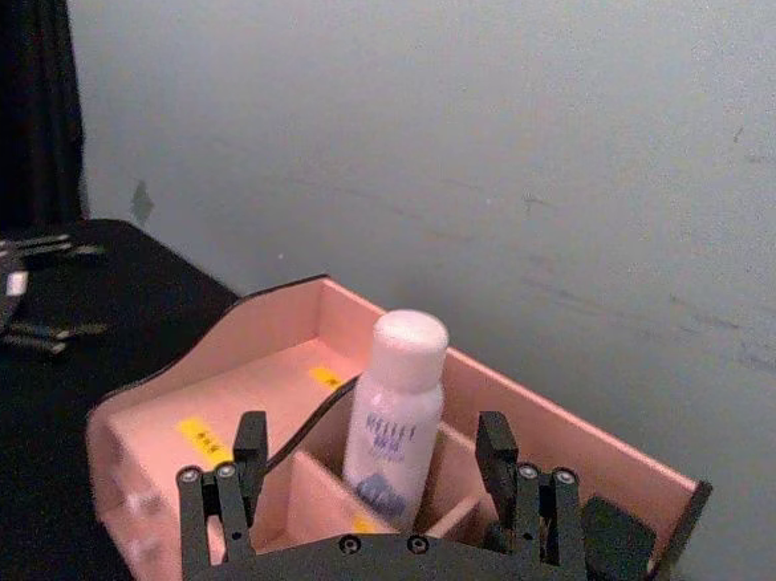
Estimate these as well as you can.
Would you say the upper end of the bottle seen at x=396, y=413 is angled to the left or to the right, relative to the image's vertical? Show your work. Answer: Ends: upper x=413, y=310; lower x=377, y=526
Result: right
